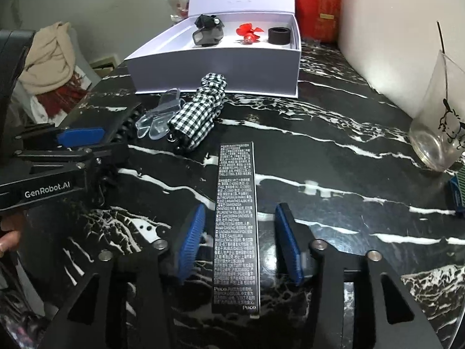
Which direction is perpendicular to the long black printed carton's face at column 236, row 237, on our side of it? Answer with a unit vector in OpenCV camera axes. (-0.12, -0.53, -0.84)
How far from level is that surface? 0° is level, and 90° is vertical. 1 deg
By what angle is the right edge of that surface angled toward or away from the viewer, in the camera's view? 6 deg toward the viewer
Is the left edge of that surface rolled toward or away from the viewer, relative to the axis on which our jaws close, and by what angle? 5 deg away from the viewer
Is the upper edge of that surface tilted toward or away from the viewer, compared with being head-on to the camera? away from the viewer
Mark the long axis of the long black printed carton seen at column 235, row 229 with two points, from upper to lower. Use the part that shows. column 237, row 142 and column 235, row 314
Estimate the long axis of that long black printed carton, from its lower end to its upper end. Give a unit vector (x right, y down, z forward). (0.02, -0.85, 0.53)
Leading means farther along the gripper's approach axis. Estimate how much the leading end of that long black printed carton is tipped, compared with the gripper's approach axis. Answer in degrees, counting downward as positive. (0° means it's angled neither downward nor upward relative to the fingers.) -38
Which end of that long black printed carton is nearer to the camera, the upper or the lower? the lower end
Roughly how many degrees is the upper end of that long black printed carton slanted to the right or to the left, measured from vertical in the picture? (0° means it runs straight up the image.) 1 deg to the right
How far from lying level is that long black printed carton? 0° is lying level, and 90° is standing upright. 0 deg
